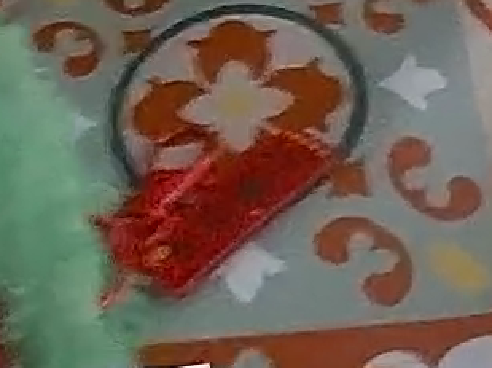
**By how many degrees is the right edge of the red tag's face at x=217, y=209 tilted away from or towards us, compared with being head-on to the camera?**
4 degrees towards

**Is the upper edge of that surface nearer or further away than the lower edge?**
further away

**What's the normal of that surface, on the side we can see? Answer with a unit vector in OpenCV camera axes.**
(-0.03, -0.59, -0.81)

